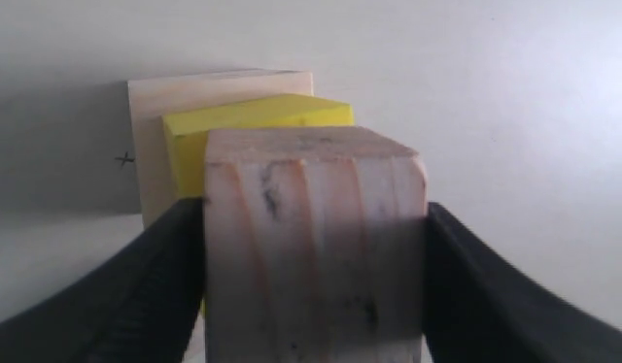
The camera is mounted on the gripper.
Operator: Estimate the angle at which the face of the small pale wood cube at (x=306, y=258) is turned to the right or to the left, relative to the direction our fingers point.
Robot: to the right by 11°
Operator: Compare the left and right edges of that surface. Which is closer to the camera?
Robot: the left edge
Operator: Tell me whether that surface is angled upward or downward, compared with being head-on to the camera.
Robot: downward
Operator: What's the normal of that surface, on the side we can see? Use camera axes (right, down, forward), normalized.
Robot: x=0.19, y=0.23, z=-0.95
